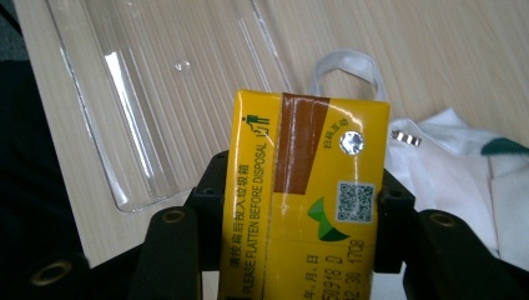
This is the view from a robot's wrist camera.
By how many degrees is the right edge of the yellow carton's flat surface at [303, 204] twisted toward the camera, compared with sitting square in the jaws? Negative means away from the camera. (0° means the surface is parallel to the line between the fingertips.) 2
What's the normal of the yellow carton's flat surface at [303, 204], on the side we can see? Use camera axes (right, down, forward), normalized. [-0.03, 0.00, -1.00]
